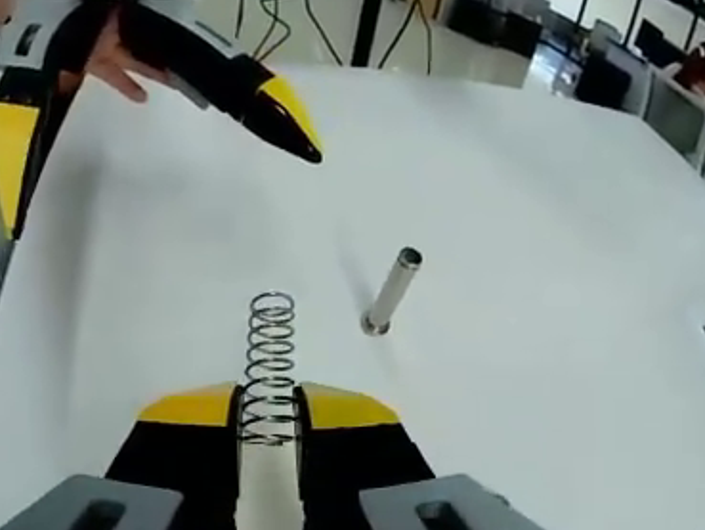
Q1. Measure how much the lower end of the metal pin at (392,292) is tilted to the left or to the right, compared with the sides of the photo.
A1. Left by 29 degrees.

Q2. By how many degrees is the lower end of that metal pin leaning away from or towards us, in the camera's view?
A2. Away by 41 degrees.

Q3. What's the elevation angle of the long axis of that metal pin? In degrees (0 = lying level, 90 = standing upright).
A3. 86 degrees.

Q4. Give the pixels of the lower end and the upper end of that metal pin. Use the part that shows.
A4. (368,334) and (415,249)

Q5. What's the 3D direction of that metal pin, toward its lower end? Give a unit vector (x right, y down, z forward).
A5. x=-0.31, y=0.71, z=0.64

